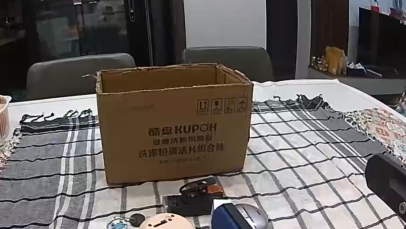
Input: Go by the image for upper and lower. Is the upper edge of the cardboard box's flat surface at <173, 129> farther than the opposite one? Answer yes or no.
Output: No.
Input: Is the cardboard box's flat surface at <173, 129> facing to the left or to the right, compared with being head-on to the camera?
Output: Right.
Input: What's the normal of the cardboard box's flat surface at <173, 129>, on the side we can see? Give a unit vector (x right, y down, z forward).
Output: x=0.30, y=0.39, z=-0.87
